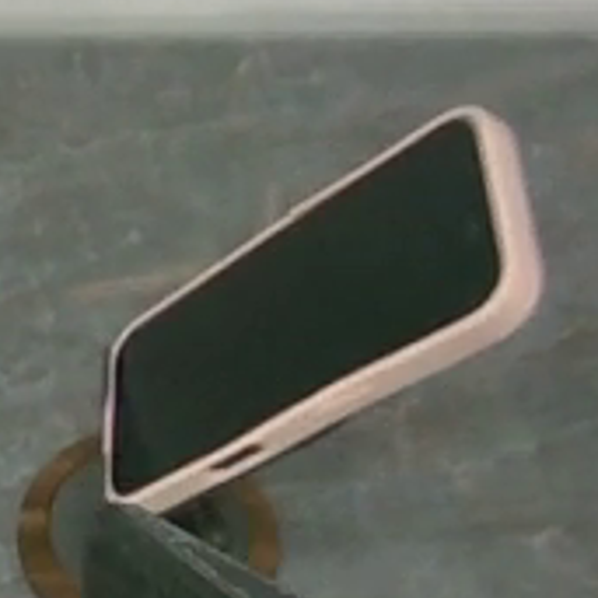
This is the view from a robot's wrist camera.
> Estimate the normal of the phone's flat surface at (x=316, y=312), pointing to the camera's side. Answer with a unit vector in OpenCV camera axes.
x=-0.72, y=-0.40, z=-0.57
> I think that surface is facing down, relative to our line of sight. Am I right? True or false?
False
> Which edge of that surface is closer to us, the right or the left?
The right edge
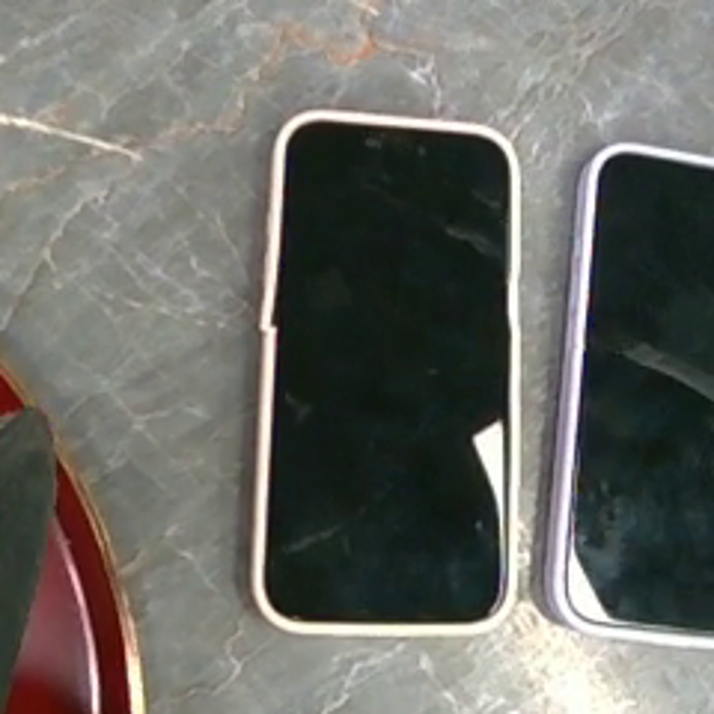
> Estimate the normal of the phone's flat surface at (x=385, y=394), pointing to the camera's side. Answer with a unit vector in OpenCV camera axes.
x=0.17, y=-0.14, z=-0.98
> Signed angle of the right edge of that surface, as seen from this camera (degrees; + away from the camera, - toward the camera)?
11
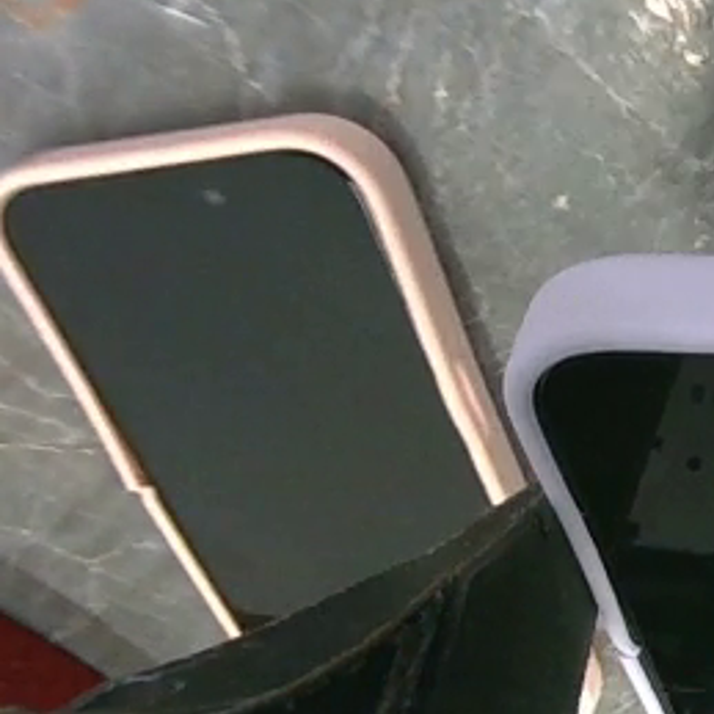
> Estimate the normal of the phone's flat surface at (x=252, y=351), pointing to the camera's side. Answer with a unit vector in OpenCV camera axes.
x=-0.42, y=0.51, z=-0.75
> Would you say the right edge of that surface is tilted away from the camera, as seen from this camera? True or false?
False
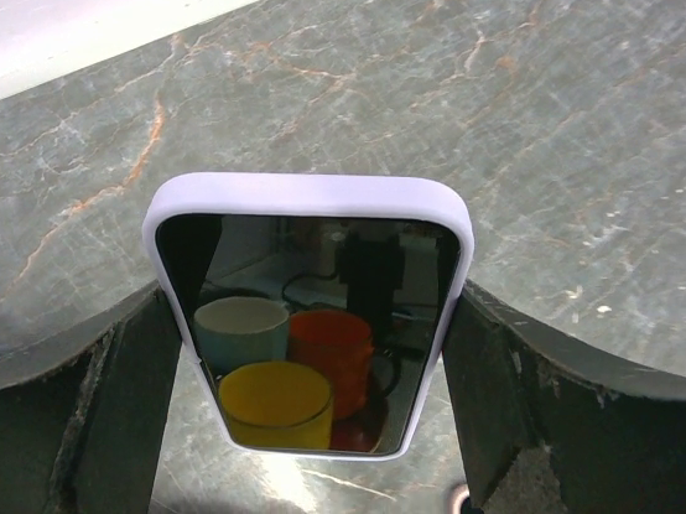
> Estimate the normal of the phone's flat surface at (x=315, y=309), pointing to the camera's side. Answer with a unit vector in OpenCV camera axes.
x=-0.01, y=0.76, z=-0.65
